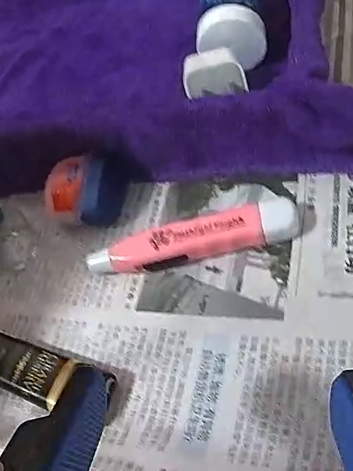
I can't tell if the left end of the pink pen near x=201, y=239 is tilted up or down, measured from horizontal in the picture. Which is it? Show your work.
Ends: left x=87, y=265; right x=314, y=213
Result: Down
